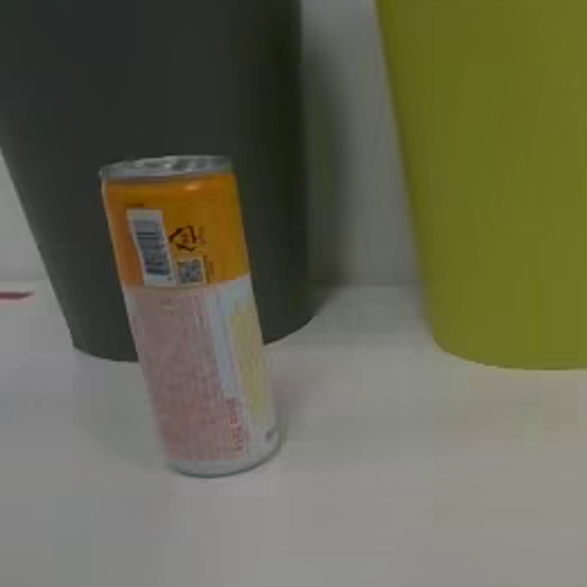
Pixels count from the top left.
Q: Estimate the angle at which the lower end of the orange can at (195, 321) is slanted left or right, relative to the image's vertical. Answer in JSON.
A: {"direction": "right", "degrees": 10}
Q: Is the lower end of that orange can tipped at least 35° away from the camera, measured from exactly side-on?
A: No
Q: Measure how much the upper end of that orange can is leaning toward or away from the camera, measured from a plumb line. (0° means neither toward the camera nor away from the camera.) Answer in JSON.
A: {"direction": "none", "degrees": 0}
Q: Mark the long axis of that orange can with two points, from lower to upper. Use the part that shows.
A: (223, 474) and (166, 157)
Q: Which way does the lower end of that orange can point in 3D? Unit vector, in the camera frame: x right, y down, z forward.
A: [0.09, 0.96, 0.27]
